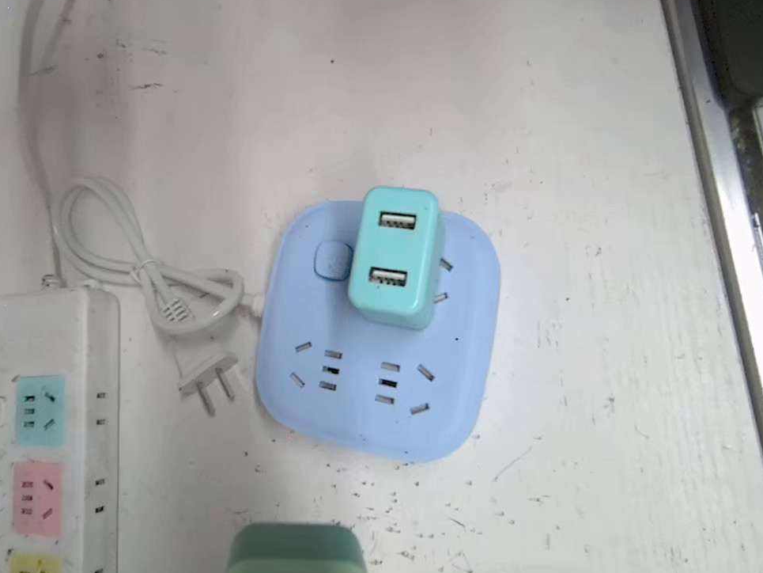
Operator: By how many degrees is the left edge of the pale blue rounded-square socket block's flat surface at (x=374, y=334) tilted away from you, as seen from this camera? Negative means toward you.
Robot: 13
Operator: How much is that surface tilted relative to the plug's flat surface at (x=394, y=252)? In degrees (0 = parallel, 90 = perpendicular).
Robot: 3°
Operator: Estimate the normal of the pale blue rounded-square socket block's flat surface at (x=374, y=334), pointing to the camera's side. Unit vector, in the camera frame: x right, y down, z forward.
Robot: (-0.22, -0.15, -0.96)
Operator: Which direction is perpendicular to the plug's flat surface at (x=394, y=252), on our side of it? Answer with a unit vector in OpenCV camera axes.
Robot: (-0.16, -0.15, -0.98)
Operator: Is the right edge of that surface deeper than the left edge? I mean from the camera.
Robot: no
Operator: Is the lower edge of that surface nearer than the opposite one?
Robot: yes
